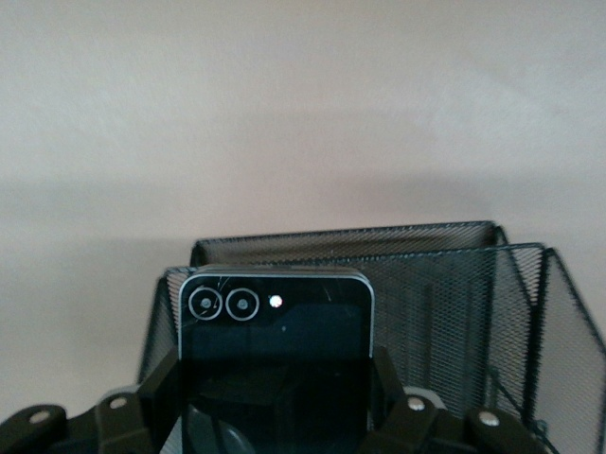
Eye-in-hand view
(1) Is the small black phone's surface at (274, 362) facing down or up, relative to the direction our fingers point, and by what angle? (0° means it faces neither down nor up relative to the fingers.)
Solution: Up by 3 degrees
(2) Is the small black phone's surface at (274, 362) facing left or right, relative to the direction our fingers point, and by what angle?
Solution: Right by 1 degree
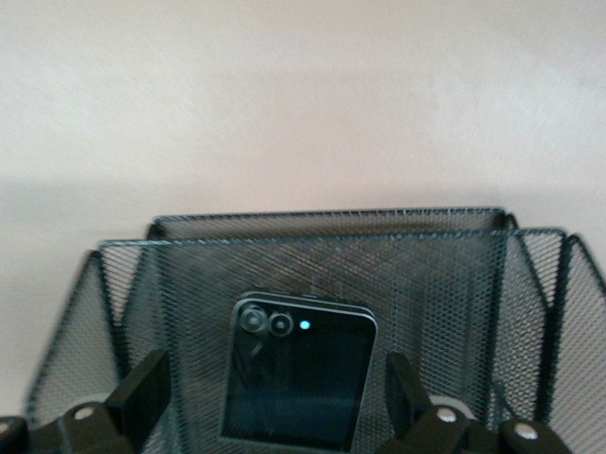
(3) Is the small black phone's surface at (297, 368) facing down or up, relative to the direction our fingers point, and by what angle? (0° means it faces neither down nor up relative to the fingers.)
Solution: Down by 4 degrees
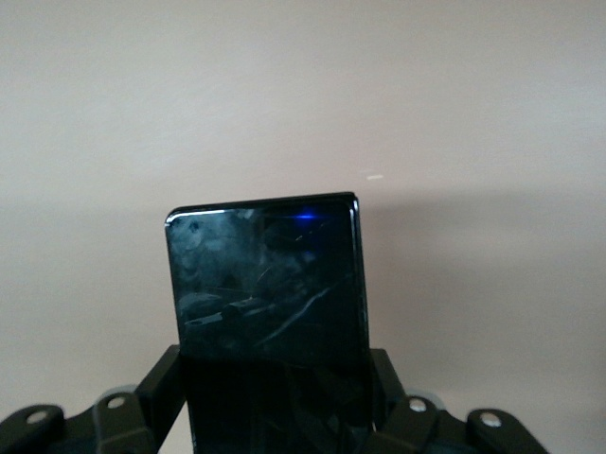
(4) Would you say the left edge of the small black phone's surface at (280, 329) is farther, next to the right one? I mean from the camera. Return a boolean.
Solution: True
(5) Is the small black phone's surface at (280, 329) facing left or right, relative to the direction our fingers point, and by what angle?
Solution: Left by 7 degrees
